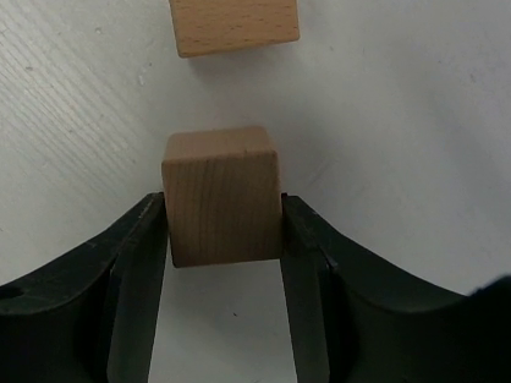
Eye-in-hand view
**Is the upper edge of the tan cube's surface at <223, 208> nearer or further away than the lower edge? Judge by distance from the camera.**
Nearer

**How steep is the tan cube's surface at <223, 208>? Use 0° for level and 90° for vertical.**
3 deg

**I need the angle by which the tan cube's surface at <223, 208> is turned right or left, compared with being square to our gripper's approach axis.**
0 deg

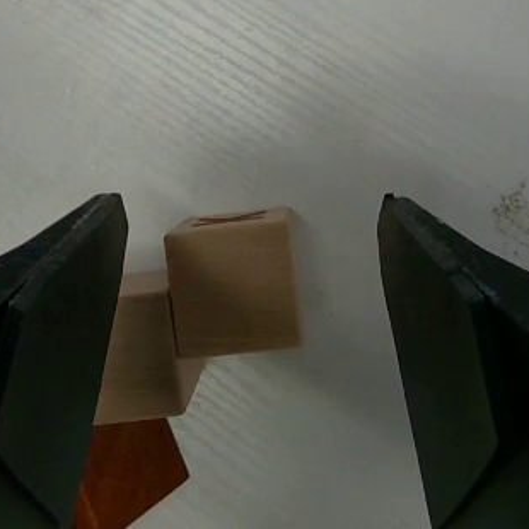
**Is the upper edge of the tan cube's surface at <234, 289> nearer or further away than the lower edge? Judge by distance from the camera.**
Nearer

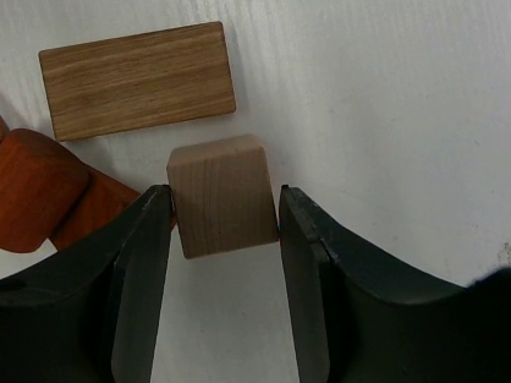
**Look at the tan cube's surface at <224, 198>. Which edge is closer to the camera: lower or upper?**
Upper

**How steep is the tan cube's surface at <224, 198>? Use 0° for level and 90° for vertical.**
2 deg

